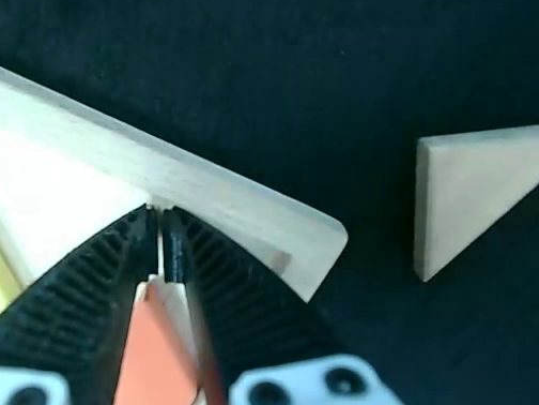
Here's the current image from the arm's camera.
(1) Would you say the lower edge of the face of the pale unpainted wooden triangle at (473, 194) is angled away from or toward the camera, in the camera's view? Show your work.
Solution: Normal (right, down, forward): x=0.10, y=0.45, z=-0.89
Result: Away.
